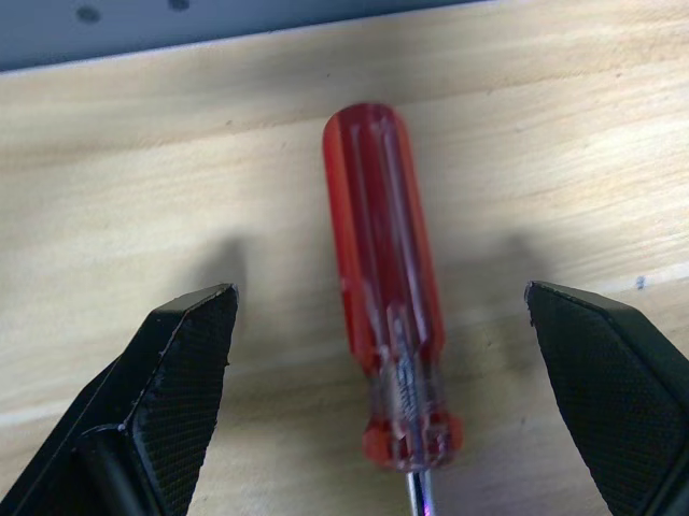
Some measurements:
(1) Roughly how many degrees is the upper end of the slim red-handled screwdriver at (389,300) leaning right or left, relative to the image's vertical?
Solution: left by 9 degrees
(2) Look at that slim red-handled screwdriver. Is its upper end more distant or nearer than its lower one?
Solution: more distant
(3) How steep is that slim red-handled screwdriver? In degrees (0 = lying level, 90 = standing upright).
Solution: 1 degree
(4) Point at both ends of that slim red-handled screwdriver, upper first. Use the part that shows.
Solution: (357,104) and (424,515)
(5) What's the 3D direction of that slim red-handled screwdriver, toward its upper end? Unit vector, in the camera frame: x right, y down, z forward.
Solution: (-0.14, -0.96, 0.23)
